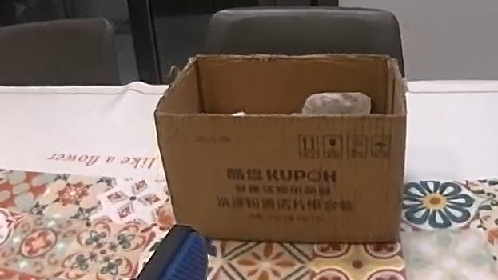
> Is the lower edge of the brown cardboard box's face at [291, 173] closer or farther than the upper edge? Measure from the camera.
farther
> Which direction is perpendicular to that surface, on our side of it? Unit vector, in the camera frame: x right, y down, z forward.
x=-0.19, y=0.51, z=-0.84
